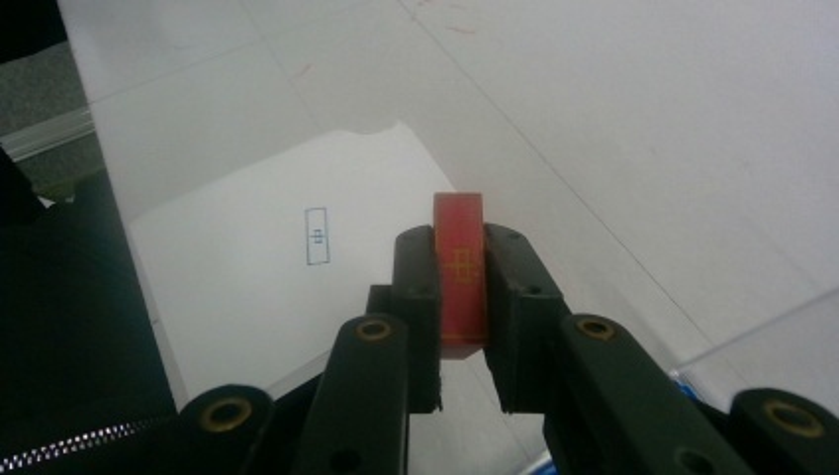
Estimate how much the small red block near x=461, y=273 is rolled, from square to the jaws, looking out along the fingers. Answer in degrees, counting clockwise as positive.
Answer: -2
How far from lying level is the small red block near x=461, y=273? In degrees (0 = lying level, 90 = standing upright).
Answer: 4°
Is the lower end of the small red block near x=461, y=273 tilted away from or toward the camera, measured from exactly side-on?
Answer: toward
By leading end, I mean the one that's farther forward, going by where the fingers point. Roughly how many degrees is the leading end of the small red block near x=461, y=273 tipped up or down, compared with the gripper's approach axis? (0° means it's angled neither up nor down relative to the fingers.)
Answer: up by 47°
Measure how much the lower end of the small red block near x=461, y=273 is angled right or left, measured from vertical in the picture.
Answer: right by 4°
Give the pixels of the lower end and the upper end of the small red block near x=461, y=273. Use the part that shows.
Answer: x=466, y=357 and x=456, y=192
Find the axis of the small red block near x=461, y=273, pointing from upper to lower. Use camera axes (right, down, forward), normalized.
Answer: x=0.02, y=0.91, z=-0.42
